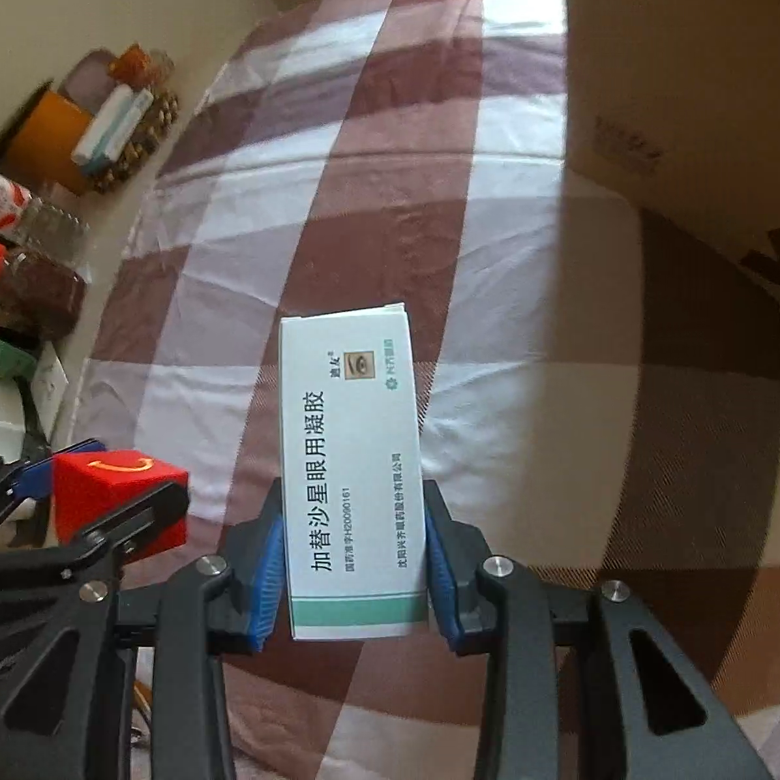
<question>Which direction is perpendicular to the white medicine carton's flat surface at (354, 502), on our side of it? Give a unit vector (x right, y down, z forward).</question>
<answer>x=0.04, y=-0.23, z=-0.97</answer>
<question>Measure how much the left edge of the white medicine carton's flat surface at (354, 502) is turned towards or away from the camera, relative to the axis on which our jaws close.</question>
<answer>3 degrees away</answer>
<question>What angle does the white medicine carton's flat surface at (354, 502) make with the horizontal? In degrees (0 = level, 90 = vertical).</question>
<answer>19 degrees</answer>
